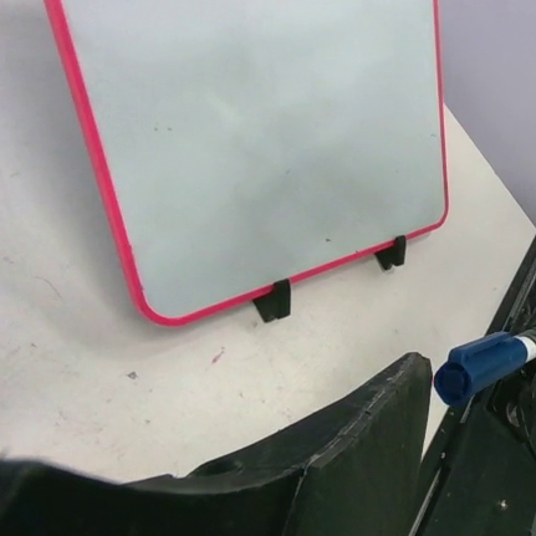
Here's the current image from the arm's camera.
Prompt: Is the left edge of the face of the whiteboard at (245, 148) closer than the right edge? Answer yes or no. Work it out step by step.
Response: Normal (right, down, forward): (0.64, 0.11, -0.76)
Result: Yes.

